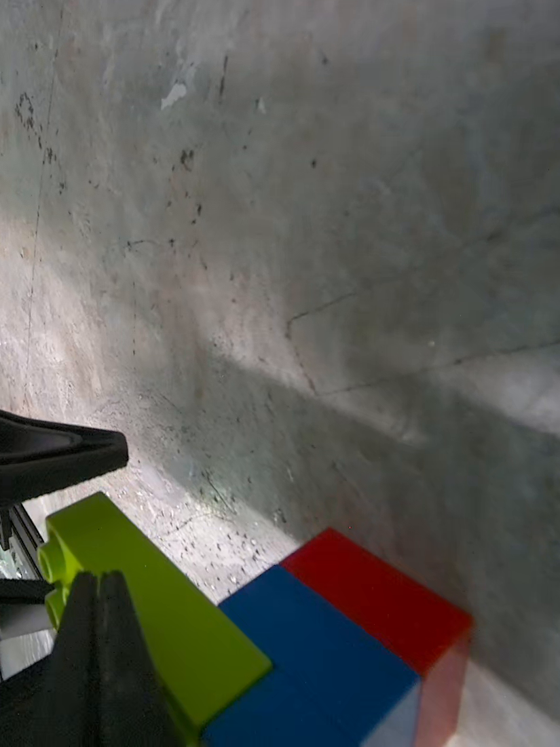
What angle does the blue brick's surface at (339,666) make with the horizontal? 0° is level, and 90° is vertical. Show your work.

Normal (right, down, forward): (0.19, -0.88, -0.44)
Up: (-0.61, 0.25, -0.75)
Result: 90 degrees

